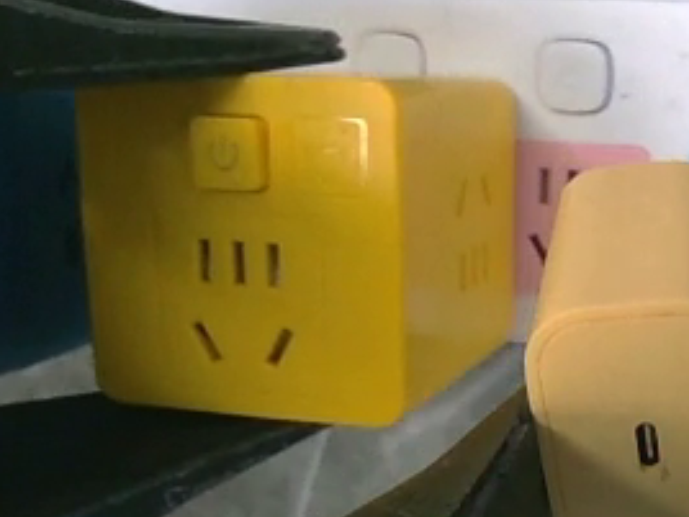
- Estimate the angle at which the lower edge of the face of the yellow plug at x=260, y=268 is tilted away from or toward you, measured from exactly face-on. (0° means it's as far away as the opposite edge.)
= away by 13°
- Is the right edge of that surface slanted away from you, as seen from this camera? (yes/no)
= no
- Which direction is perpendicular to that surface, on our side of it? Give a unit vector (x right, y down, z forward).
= (-0.44, 0.18, -0.88)
